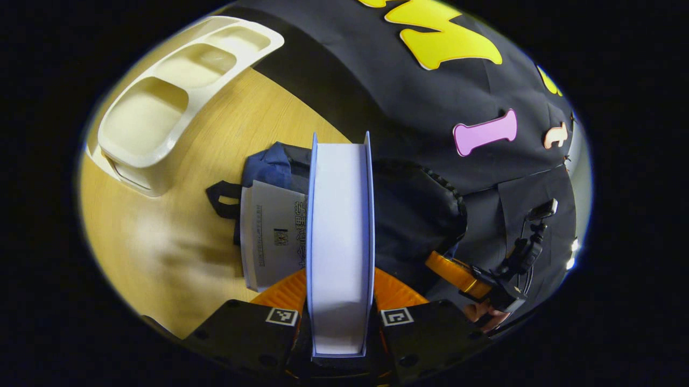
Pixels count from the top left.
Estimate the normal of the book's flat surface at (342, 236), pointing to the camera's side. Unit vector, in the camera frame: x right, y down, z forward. (0.01, -0.28, -0.96)
